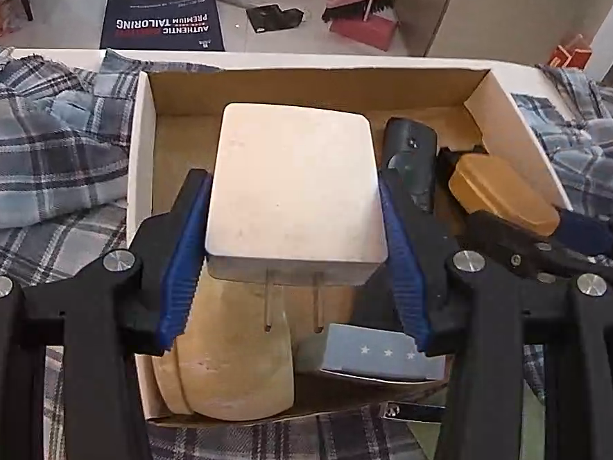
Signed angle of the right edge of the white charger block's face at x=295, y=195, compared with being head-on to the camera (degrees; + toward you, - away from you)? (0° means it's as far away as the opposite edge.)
-8

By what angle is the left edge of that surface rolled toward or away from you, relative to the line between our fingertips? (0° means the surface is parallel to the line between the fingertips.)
6° toward me

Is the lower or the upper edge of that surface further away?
the upper edge

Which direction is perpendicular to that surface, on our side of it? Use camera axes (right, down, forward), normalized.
[0.15, -0.35, -0.92]

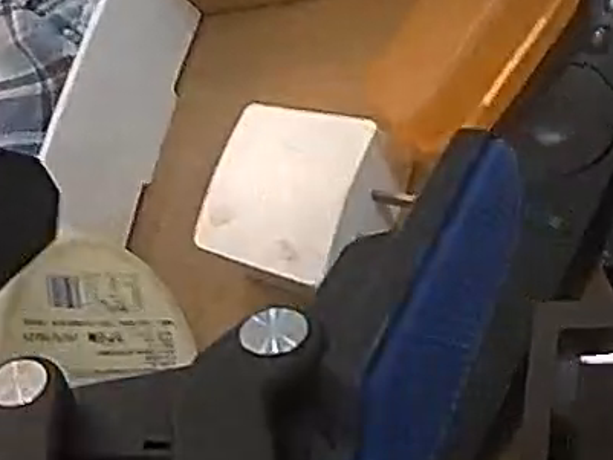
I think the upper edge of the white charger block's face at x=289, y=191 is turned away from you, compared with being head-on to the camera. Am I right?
yes

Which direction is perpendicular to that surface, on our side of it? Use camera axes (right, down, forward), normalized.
[-0.58, -0.36, -0.73]

